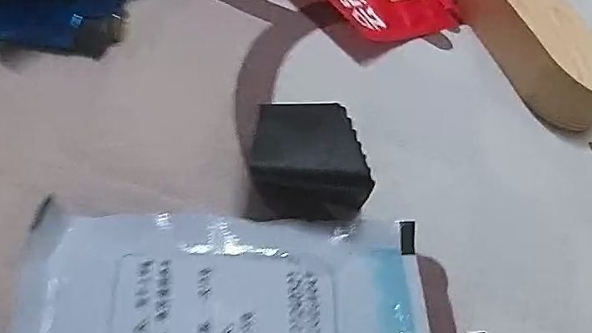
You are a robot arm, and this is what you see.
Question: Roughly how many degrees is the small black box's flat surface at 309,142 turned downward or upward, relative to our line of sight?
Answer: 32 degrees up.

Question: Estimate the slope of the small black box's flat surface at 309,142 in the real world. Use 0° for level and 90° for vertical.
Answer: 11 degrees.

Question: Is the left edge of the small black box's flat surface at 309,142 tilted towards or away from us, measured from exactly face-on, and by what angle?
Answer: 5 degrees towards.

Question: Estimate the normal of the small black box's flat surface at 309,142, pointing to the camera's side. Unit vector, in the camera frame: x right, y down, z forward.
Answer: (0.05, -0.48, -0.87)

